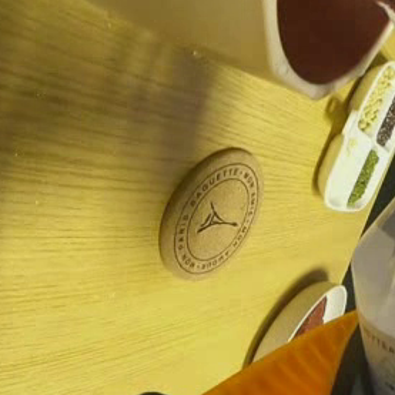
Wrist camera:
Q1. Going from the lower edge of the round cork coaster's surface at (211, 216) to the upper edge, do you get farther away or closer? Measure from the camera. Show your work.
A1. Normal (right, down, forward): x=0.73, y=0.37, z=-0.58
Result: closer

